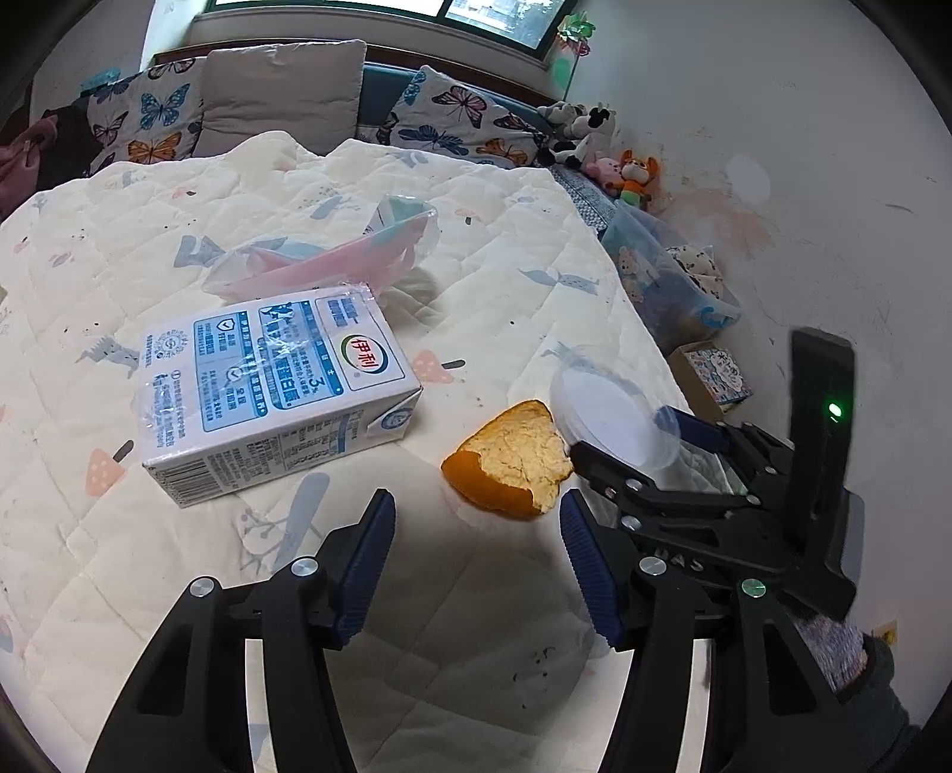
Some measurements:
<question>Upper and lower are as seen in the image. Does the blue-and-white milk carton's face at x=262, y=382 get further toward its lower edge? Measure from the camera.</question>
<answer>no</answer>
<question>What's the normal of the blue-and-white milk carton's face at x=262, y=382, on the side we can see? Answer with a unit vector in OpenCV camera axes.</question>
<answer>(0.37, -0.57, -0.73)</answer>
